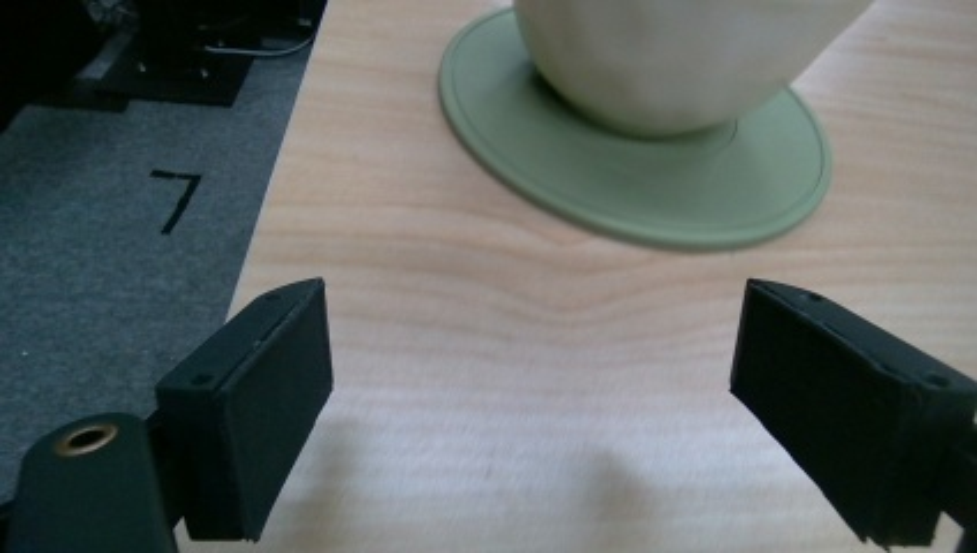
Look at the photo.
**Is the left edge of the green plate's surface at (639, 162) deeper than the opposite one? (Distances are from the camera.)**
nope

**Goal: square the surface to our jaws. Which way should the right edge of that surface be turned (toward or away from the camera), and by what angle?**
turn it 8° toward the camera

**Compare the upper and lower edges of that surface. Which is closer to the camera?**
lower

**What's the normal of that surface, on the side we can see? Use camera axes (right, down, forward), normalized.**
x=0.13, y=-0.59, z=-0.80

